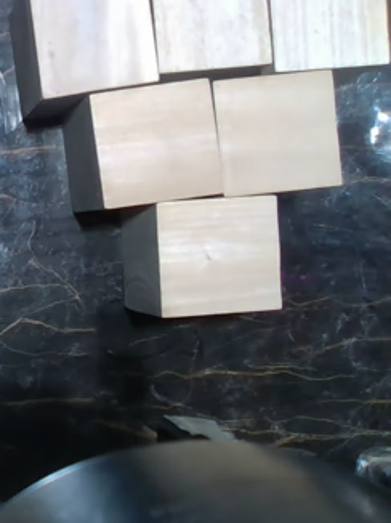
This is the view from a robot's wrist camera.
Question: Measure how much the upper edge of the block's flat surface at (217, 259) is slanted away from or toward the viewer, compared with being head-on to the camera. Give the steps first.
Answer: Normal (right, down, forward): (0.37, 0.02, -0.93)
Result: Toward by 1 degree

